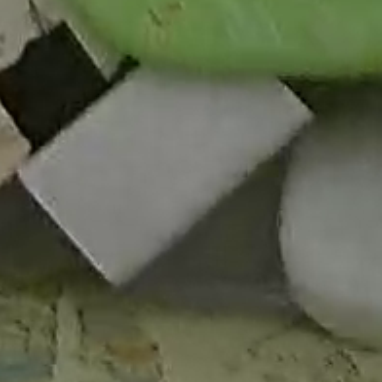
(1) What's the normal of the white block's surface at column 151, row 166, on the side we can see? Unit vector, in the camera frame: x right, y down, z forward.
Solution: x=-0.15, y=0.03, z=-0.99
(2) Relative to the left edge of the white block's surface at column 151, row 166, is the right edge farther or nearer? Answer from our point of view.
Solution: Nearer.
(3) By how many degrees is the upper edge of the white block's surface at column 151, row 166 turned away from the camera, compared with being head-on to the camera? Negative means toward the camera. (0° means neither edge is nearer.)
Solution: -1
